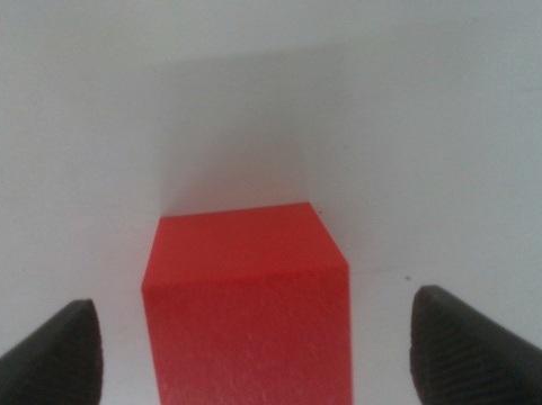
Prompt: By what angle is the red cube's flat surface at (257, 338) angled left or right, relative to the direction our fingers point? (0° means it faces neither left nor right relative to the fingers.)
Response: Right by 5 degrees

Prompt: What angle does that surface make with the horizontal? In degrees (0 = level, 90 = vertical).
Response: 3 degrees

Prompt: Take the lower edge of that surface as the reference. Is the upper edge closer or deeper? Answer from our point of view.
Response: Closer

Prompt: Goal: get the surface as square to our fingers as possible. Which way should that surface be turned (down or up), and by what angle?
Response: Turn it down by 8 degrees

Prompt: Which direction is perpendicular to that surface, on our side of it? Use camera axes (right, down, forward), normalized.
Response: [0.14, 0.22, -0.96]

